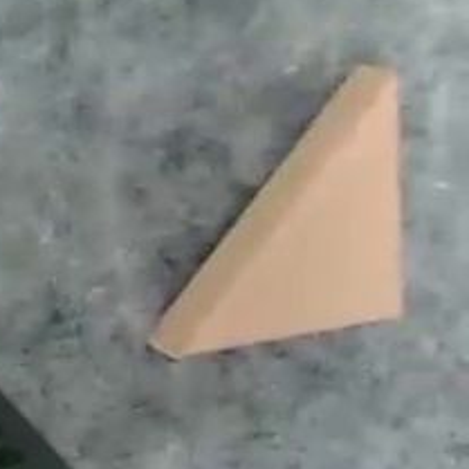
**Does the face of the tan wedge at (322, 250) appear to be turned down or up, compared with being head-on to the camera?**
down

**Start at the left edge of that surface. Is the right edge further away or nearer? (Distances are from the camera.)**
further away

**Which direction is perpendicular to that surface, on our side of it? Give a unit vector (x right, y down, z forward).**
x=0.52, y=0.22, z=-0.83

